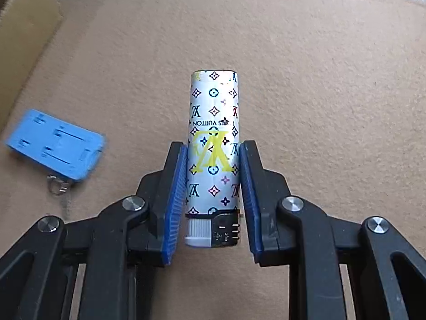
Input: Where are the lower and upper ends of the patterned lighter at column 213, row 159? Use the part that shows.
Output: column 213, row 247 and column 213, row 70
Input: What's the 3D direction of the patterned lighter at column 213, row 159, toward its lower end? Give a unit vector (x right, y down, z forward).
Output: (0.00, 0.99, -0.12)
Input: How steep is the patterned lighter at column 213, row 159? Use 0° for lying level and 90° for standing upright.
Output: 8°
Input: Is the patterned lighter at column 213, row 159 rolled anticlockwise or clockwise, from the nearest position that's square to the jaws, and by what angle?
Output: 0°
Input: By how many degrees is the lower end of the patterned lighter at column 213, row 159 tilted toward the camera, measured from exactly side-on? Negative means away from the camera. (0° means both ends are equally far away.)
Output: 8
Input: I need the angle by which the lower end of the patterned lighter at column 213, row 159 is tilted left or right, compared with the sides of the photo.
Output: 0°
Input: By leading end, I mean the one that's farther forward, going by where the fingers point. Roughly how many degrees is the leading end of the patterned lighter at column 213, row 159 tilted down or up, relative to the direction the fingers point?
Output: 52° up
